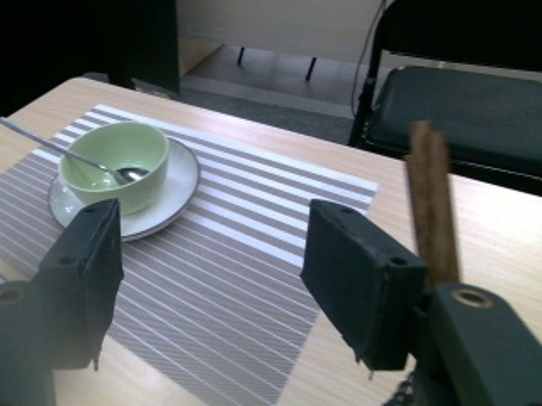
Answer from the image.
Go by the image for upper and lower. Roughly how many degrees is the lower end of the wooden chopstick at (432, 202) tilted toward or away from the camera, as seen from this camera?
5 degrees away from the camera.
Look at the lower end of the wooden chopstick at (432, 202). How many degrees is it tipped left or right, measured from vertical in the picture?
6 degrees right.
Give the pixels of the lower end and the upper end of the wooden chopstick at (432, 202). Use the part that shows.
(441, 286) and (423, 121)
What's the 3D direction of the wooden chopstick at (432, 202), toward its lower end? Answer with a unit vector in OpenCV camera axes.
x=0.11, y=0.99, z=0.05
